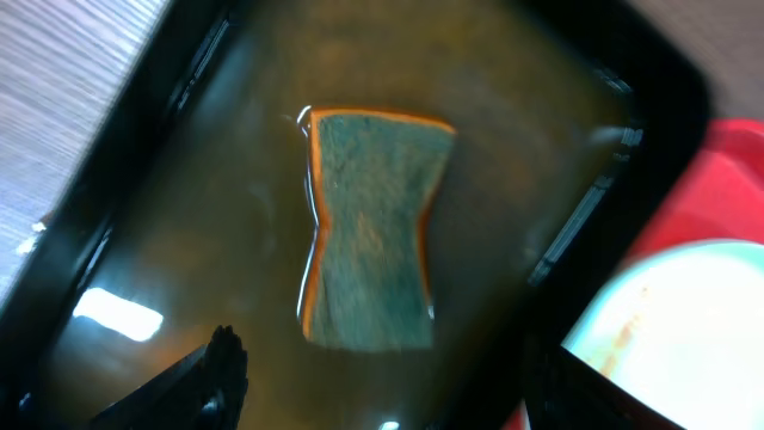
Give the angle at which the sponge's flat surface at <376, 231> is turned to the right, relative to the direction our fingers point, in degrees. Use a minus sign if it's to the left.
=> 7
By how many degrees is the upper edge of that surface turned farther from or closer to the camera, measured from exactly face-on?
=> 16 degrees closer
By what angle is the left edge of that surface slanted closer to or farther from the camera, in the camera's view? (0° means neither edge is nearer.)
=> 6 degrees closer
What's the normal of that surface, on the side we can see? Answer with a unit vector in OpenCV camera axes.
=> [0.12, 0.24, -0.96]
